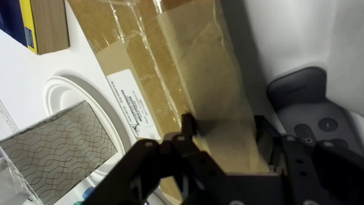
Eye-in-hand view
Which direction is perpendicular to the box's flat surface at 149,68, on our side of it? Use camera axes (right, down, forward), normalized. (-0.60, 0.41, -0.68)
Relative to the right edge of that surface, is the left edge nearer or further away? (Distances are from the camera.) further away
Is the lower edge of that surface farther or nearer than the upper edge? farther
